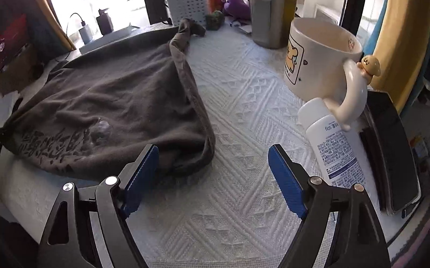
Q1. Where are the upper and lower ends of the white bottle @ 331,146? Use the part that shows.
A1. 309,100 and 346,194

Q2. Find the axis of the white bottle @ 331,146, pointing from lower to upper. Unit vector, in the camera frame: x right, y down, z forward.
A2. [-0.16, -0.90, 0.41]

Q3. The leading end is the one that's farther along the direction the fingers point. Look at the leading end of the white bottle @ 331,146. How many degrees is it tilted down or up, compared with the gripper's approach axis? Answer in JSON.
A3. {"direction": "up", "degrees": 40}

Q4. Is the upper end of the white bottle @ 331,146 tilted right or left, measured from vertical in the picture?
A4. left

